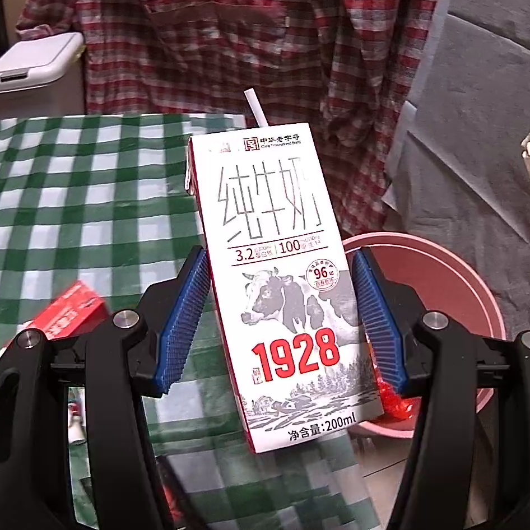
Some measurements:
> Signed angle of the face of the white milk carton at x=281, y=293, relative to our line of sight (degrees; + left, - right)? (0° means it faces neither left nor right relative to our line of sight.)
-10
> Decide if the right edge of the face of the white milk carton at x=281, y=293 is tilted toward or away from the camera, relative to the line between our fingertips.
away
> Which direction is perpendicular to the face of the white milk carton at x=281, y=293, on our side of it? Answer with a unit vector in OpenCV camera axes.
[0.13, -0.16, -0.98]
